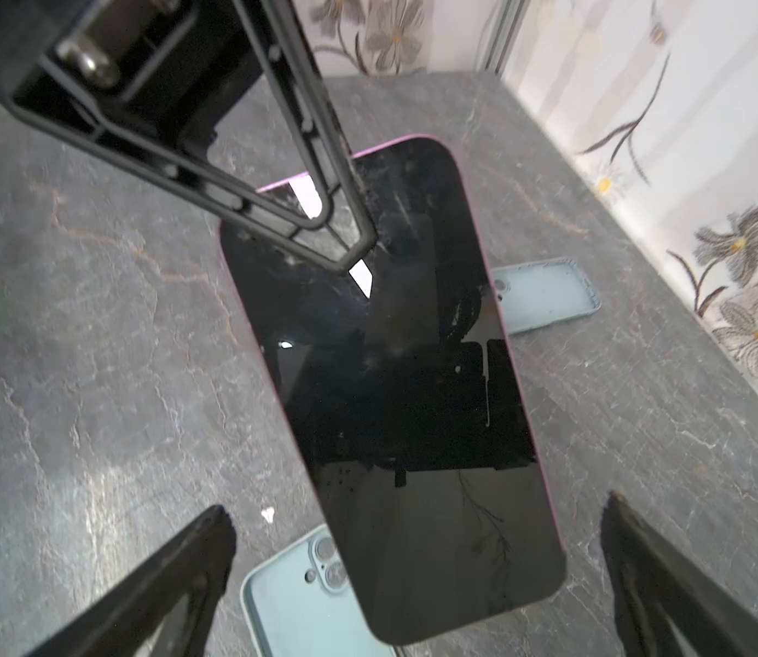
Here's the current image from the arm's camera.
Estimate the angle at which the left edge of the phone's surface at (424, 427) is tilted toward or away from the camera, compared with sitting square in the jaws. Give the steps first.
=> Normal (right, down, forward): (-0.04, 0.15, -0.99)
Line between the fingertips: (1.00, 0.00, -0.09)
Result: toward the camera by 2 deg
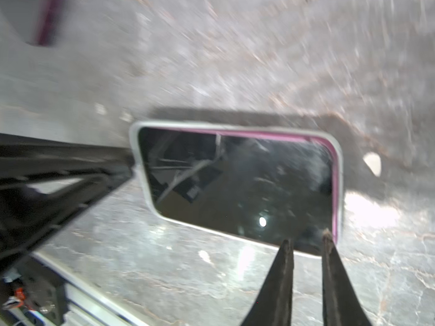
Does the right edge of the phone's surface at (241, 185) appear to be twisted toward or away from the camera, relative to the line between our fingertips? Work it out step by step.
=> Normal (right, down, forward): (-0.61, 0.37, -0.70)
Line between the fingertips: (0.93, 0.02, -0.37)
Result: toward the camera
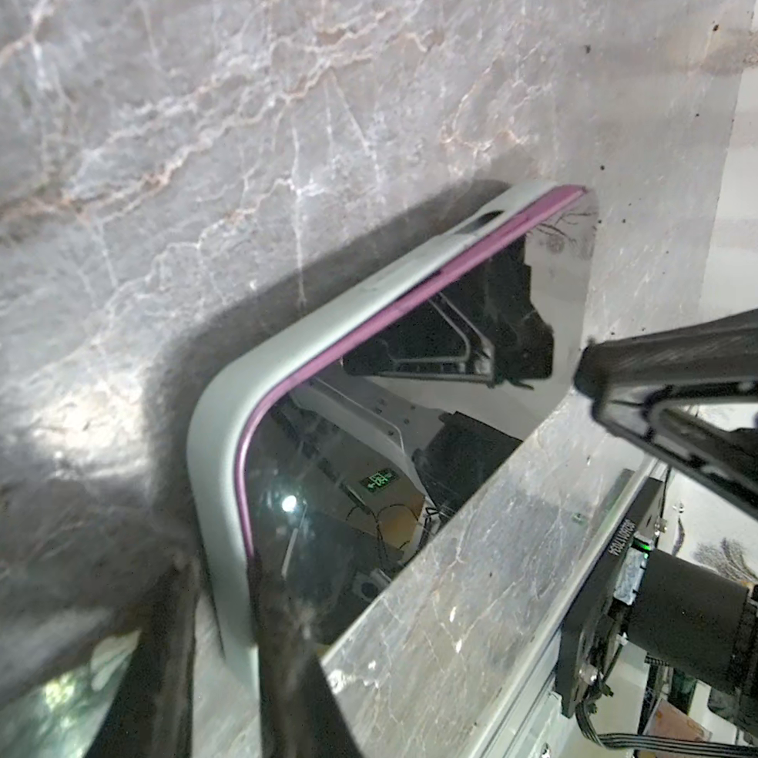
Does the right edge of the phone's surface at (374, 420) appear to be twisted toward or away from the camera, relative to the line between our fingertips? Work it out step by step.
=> Normal (right, down, forward): (0.79, 0.27, -0.54)
Line between the fingertips: (0.95, -0.03, 0.30)
Result: away from the camera
